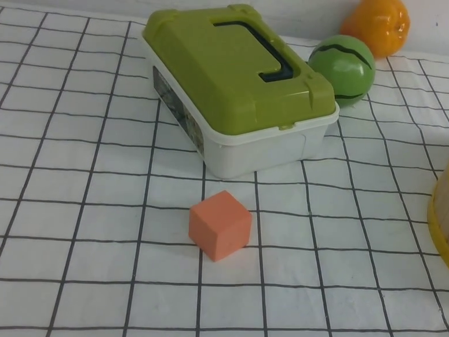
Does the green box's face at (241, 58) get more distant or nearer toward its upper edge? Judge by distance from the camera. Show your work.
Normal (right, down, forward): [0.12, -0.73, -0.68]
Result: More distant
